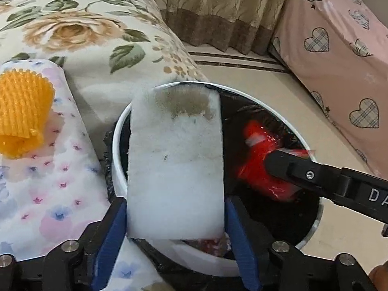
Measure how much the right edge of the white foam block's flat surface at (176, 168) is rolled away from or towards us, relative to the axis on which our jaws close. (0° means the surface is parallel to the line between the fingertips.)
towards by 6 degrees
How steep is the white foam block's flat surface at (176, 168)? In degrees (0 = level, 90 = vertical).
36 degrees
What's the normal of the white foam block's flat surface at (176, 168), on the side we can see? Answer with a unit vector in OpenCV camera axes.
[0.00, -0.14, -0.99]
